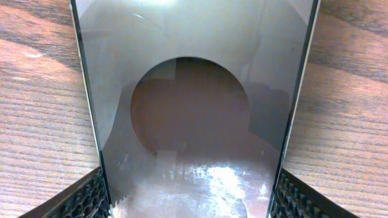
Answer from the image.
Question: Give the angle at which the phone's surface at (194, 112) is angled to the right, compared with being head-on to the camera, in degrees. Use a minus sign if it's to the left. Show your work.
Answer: Normal (right, down, forward): x=-0.02, y=0.34, z=-0.94
Result: -1

